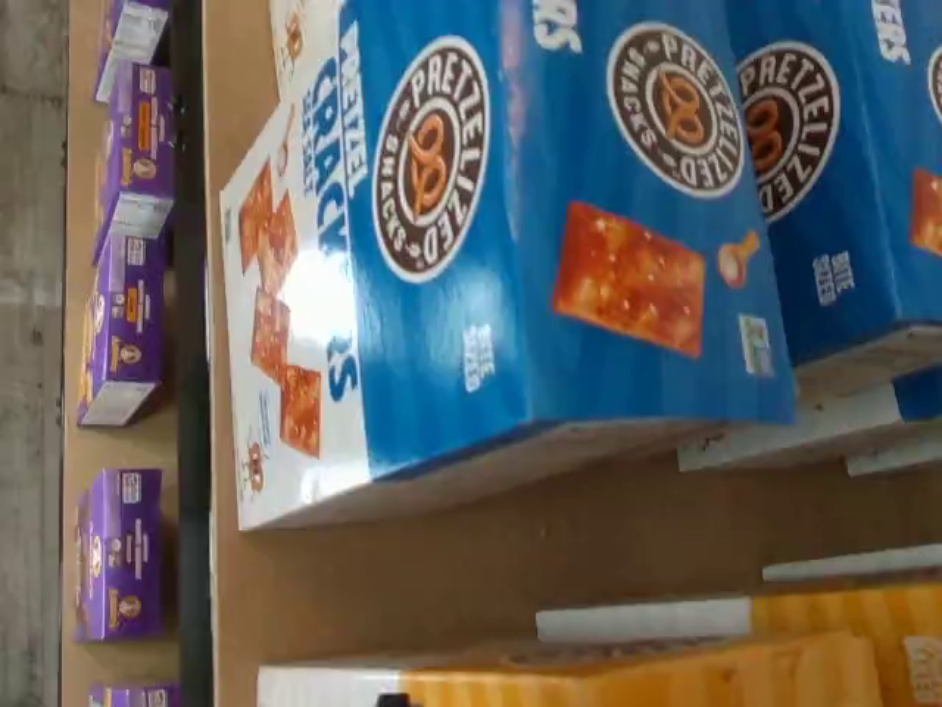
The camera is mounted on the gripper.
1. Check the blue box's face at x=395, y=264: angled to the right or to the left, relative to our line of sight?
to the left
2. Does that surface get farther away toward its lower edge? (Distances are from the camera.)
no
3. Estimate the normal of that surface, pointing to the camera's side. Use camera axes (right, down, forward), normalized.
(-0.86, -0.07, -0.51)
